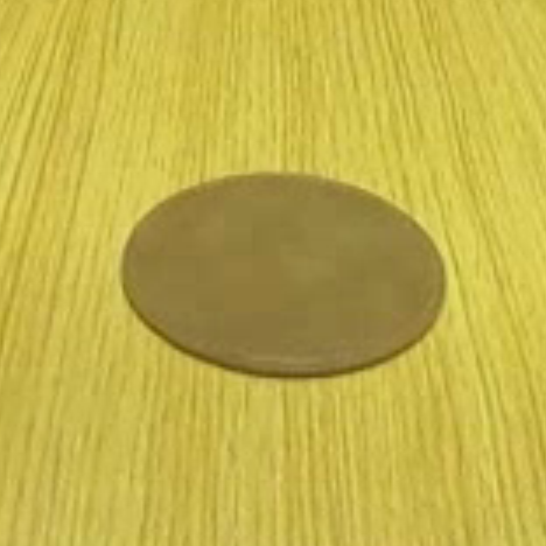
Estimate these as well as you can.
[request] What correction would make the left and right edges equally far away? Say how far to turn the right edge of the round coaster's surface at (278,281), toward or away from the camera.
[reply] turn it 7 deg toward the camera
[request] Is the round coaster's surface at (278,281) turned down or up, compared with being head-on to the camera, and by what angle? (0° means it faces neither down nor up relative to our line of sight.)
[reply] 49 deg up
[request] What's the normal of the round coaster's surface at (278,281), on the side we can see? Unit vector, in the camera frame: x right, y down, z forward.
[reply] x=0.07, y=-0.76, z=-0.65
